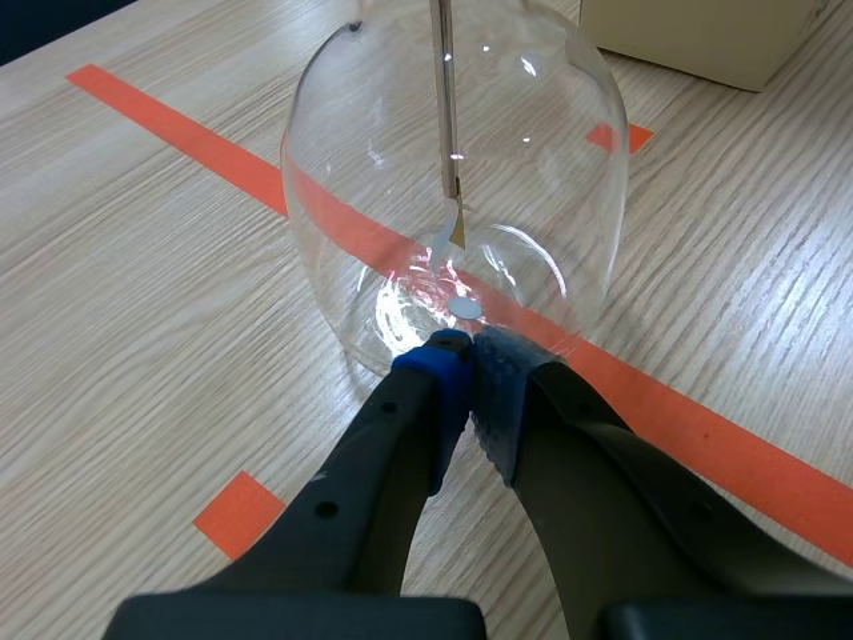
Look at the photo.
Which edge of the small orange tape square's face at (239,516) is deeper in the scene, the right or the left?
the left edge

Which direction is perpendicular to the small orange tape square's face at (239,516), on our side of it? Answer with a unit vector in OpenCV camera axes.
x=-0.13, y=-0.60, z=-0.79

